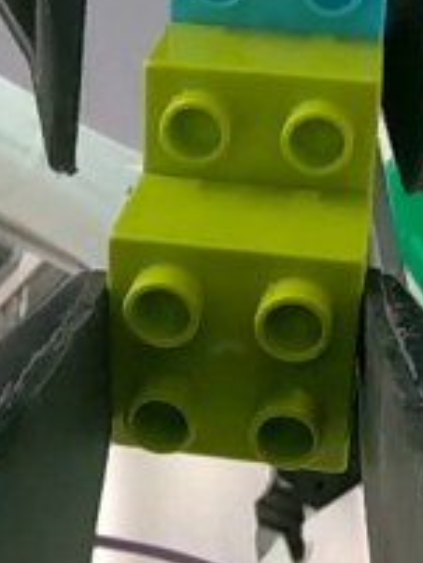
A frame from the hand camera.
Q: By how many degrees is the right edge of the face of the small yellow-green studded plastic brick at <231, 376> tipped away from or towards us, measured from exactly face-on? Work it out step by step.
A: Normal (right, down, forward): (-0.09, 0.48, -0.87)
Result: 5 degrees towards.
